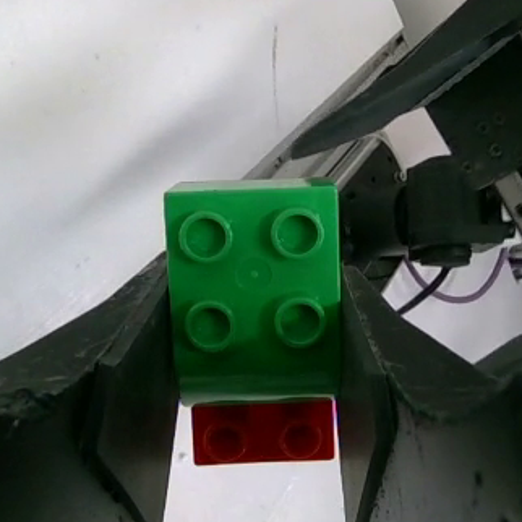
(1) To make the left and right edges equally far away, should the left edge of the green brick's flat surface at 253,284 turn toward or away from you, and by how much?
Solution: turn it toward me by 2 degrees
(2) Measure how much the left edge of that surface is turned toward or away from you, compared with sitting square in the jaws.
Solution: toward me by 1 degree
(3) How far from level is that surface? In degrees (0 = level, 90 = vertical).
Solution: 48 degrees
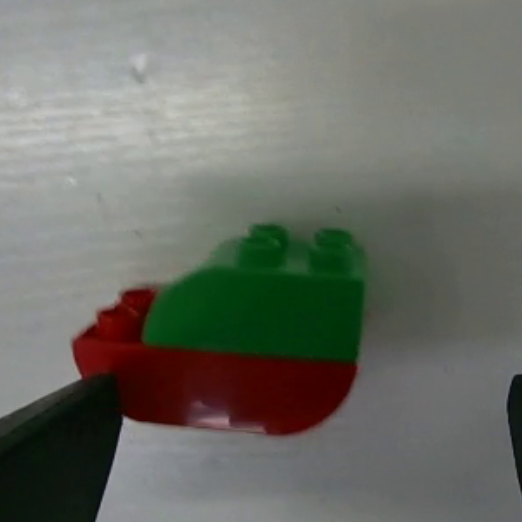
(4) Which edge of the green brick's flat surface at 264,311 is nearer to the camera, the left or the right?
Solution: the right edge
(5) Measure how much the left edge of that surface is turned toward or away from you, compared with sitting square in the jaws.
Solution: away from me by 2 degrees
